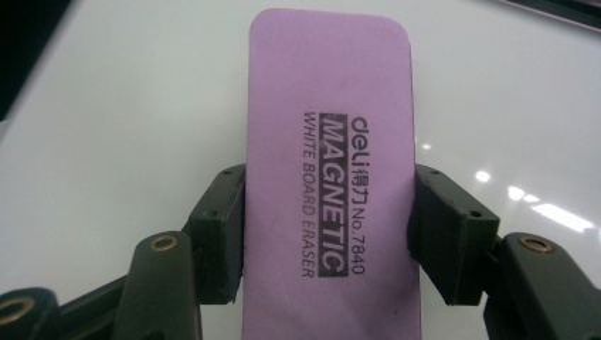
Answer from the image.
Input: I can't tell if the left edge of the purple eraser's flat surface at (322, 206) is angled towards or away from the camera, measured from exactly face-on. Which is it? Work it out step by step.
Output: Normal (right, down, forward): x=0.11, y=-0.10, z=-0.99
Result: towards the camera
